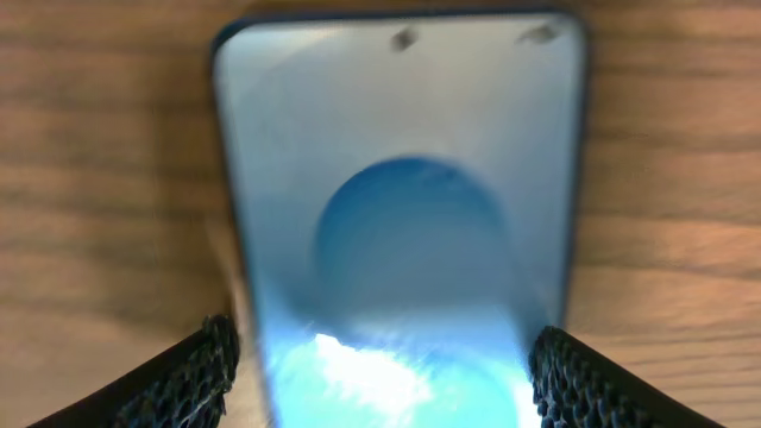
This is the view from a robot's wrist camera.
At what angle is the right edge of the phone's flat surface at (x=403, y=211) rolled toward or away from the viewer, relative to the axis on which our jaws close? away by 5 degrees
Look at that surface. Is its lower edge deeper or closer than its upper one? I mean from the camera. deeper
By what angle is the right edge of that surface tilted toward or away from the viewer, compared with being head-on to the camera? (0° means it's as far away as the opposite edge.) away by 8 degrees
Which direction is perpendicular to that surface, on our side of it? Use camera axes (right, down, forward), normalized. x=0.07, y=0.22, z=-0.97
